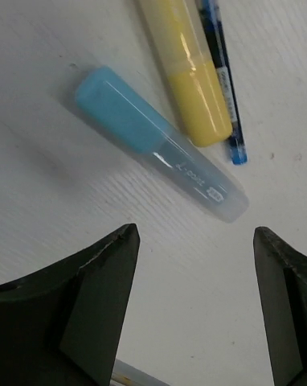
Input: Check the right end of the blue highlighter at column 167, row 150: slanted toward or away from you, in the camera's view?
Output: away
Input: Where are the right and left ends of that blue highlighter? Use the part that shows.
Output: column 241, row 215 and column 85, row 78
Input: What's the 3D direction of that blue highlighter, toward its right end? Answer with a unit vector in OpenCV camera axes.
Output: [0.71, 0.53, 0.46]
